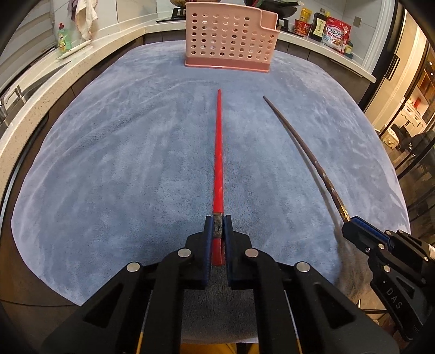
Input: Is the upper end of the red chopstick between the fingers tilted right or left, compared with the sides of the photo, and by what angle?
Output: 0°
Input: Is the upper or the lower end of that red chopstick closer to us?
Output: lower
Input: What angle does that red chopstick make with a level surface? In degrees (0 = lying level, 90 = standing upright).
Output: 4°
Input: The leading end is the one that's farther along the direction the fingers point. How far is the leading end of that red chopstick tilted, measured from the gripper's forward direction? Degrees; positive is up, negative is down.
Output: 40
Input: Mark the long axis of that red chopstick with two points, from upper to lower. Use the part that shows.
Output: (219, 88) and (217, 266)
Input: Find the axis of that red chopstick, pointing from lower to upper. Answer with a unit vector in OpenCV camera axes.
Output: (0.01, -0.83, 0.56)
